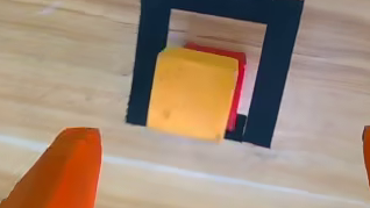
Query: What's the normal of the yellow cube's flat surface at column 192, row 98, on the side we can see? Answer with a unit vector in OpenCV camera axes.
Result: [-0.14, 0.25, -0.96]
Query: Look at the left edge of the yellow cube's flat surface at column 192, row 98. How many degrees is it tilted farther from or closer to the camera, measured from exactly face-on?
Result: farther by 7 deg
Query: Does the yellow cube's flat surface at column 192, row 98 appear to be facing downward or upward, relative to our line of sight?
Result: down
